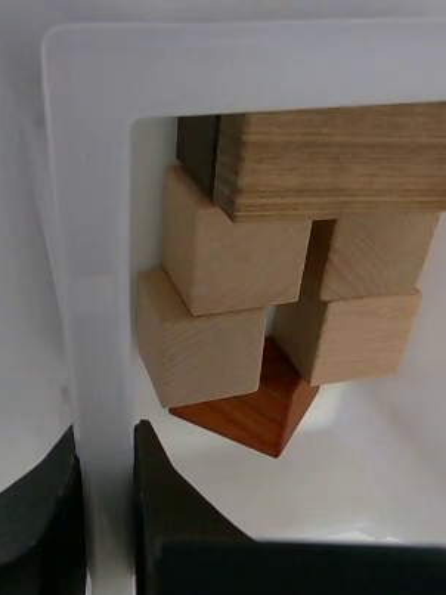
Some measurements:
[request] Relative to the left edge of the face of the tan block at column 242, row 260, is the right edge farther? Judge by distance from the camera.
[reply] yes
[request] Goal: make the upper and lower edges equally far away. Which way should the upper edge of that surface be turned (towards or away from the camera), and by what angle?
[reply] turn it 27 deg away from the camera
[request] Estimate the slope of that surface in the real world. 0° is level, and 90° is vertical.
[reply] 5 deg
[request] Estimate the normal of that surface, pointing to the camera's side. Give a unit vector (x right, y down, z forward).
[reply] x=0.24, y=0.50, z=-0.83
